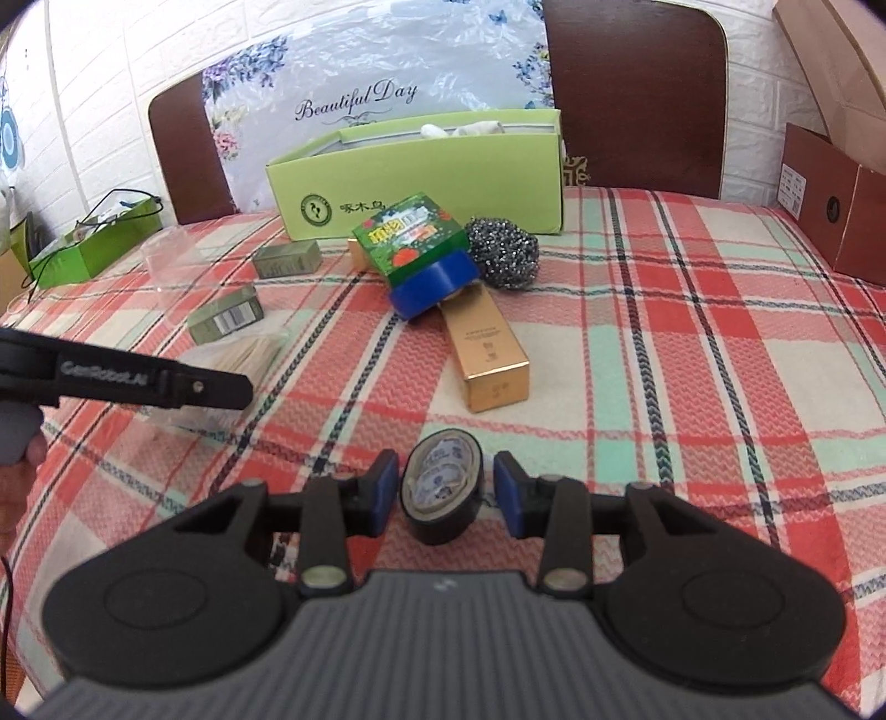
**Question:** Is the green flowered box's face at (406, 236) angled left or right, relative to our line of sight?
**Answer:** left

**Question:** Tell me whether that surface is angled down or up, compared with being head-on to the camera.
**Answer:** up

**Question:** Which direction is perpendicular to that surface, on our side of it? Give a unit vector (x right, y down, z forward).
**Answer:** x=-0.22, y=-0.47, z=-0.85

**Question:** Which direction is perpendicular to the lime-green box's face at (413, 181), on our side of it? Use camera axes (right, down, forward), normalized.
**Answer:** x=-0.25, y=0.69, z=-0.68

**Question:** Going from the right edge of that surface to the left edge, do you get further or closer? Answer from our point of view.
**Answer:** further

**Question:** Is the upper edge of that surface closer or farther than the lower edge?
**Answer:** closer

